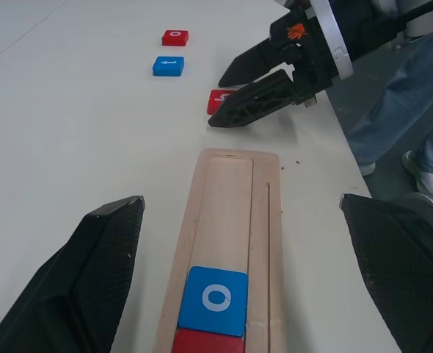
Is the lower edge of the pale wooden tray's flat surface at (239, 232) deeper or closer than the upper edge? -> Closer
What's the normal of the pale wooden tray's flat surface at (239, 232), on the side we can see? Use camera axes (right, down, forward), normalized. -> [-0.03, -0.72, -0.69]
